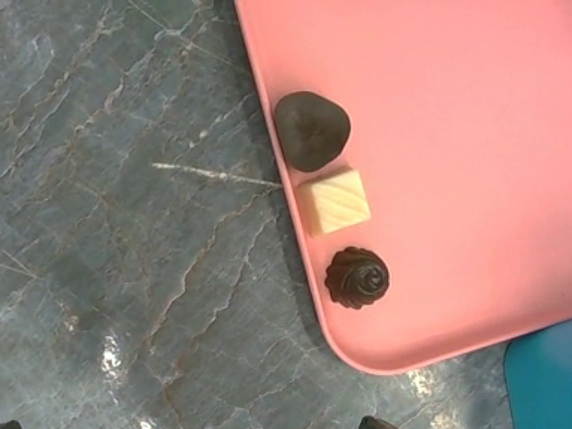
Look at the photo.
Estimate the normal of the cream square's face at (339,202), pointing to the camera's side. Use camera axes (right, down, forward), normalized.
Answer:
(0.22, -0.03, -0.98)
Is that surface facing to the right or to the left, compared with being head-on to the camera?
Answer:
To the right
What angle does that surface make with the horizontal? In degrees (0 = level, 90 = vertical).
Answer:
2 deg
